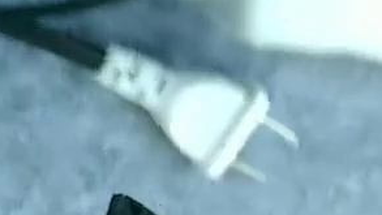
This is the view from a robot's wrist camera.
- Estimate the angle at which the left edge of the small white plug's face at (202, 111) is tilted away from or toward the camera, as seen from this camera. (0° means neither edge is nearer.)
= 17 degrees toward the camera
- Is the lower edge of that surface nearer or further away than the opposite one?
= further away
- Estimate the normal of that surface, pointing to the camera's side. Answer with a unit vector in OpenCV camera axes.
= [0.26, 0.30, -0.92]
